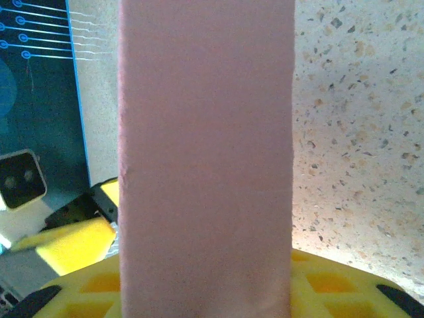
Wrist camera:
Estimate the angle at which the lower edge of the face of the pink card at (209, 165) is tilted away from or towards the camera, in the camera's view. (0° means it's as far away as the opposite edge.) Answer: 2 degrees away
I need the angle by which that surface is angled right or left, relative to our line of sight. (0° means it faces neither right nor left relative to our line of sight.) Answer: 7 degrees right
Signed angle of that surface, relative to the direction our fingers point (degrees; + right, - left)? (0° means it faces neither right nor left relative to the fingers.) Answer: 10
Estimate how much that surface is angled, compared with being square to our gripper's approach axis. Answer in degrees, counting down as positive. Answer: -25
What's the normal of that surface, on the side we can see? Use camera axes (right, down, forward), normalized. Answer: [0.14, 0.00, -0.99]
